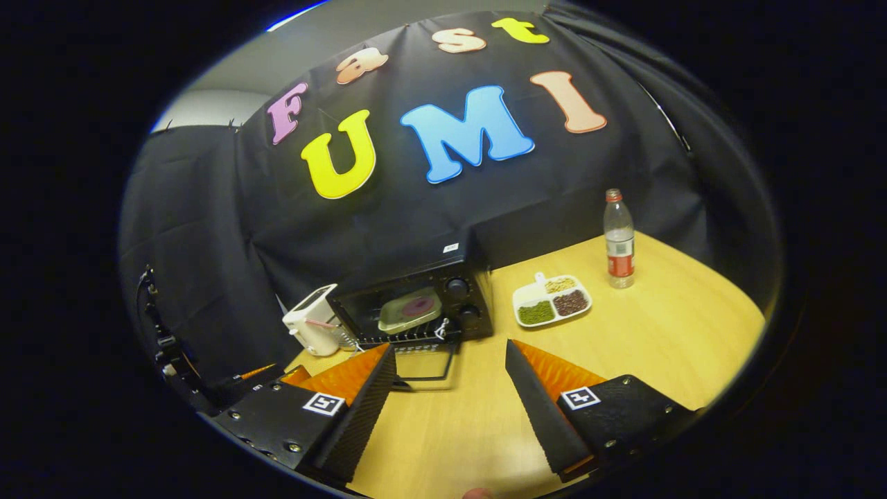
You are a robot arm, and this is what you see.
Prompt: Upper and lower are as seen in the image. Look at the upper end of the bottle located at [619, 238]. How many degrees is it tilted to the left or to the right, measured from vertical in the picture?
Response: 5° to the left

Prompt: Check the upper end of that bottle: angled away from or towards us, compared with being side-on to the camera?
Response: towards us

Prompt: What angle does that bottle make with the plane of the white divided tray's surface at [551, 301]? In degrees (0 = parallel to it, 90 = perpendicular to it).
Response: 82°

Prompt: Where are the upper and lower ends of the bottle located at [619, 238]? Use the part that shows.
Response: [611, 188] and [620, 288]

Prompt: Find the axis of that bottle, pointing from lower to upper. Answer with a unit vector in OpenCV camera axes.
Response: (-0.29, -0.94, -0.20)

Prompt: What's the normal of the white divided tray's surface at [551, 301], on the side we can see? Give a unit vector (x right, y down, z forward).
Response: (-0.38, -0.88, -0.29)

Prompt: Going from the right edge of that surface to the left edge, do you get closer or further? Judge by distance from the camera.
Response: further

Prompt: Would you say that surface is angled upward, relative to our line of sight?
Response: yes

